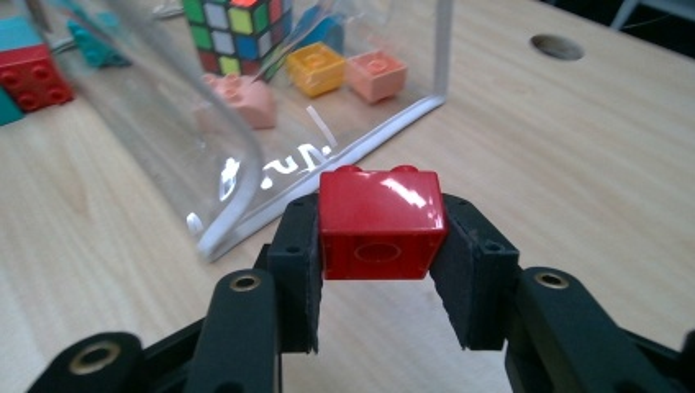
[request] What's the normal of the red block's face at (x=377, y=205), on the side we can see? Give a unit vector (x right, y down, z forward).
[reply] x=-0.01, y=-0.52, z=-0.85
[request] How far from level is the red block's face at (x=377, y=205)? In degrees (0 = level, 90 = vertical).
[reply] 9 degrees
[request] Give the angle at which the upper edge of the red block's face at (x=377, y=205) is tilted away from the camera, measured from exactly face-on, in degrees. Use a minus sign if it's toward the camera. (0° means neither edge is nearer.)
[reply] 30
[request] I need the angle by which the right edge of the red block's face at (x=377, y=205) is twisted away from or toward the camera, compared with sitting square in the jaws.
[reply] toward the camera by 1 degree
